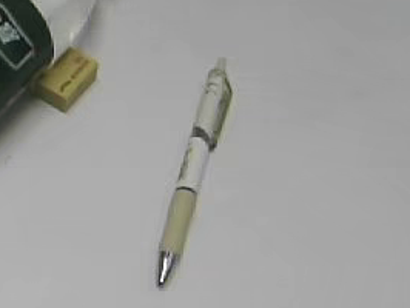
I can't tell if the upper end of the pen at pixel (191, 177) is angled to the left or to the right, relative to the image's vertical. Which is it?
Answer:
to the right
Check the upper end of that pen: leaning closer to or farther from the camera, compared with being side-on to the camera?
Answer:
farther from the camera
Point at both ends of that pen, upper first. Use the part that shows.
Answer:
(227, 59) and (159, 287)
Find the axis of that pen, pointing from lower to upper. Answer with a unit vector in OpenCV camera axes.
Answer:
(0.19, -0.74, 0.65)
